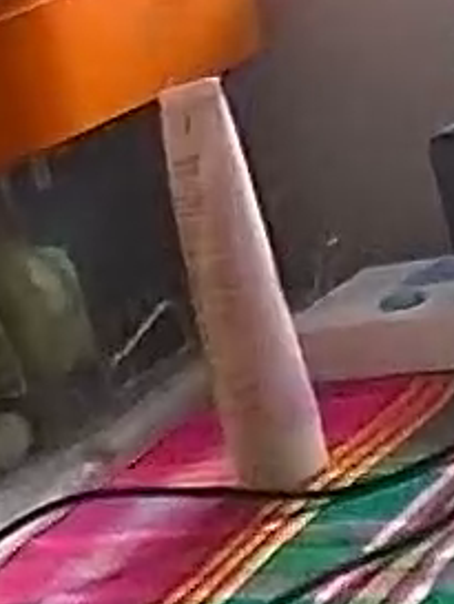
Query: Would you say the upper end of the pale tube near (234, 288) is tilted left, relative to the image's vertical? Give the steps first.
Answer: Ends: upper (192, 82); lower (286, 495)
Result: yes
